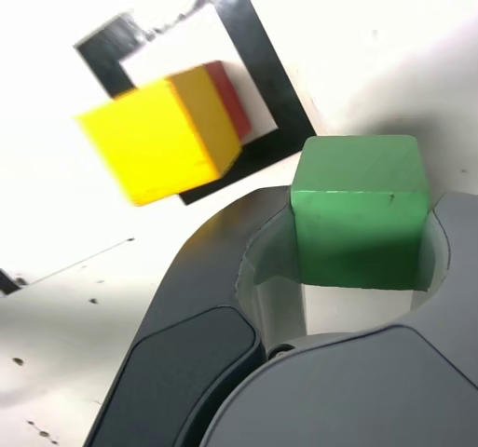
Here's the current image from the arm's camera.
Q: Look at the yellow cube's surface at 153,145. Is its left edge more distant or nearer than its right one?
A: more distant
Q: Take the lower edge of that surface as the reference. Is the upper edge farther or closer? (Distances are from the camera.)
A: closer
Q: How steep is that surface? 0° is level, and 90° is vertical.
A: 2 deg
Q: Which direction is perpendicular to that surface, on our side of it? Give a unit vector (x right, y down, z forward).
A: (-0.19, 0.49, -0.85)
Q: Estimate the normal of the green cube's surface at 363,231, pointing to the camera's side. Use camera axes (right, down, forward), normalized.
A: (-0.32, 0.49, -0.81)
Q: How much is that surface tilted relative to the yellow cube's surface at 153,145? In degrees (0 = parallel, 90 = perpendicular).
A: 8 deg
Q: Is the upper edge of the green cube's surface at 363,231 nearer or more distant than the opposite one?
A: nearer
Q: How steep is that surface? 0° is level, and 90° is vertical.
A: 6 deg
